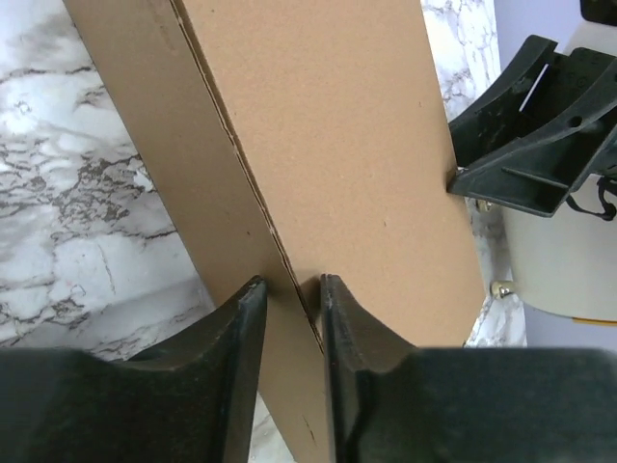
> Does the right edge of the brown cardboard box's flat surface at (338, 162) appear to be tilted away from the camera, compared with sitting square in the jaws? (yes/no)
yes
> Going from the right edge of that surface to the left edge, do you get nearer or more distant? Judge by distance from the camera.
nearer
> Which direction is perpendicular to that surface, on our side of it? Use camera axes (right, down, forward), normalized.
x=0.74, y=-0.05, z=-0.67
